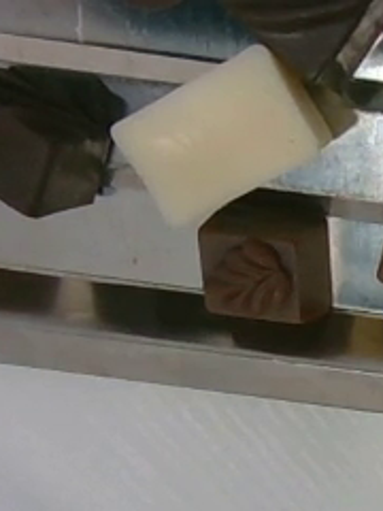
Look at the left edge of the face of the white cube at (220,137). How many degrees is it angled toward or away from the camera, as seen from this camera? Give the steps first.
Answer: Normal (right, down, forward): (-0.42, 0.27, -0.87)
Result: 24 deg away
